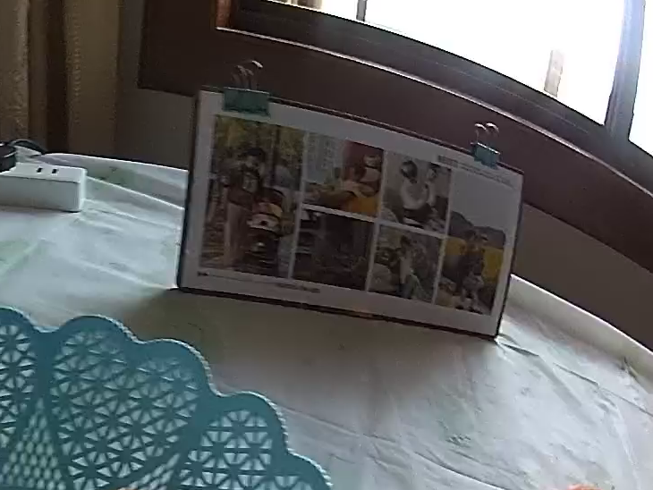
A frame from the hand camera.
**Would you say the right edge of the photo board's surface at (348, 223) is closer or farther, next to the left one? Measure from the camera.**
farther

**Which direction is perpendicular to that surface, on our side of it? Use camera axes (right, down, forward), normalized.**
x=0.37, y=0.13, z=-0.92

